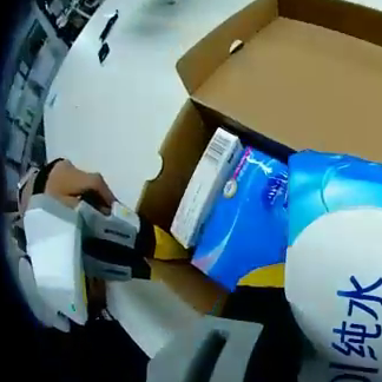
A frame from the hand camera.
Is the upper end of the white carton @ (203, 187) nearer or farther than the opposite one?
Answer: Nearer
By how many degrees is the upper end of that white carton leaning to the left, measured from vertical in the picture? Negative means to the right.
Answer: -27
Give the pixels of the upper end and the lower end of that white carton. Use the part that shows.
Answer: (233, 134) and (178, 243)
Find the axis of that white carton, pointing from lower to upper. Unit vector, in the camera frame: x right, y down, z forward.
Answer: (0.48, -0.86, -0.17)
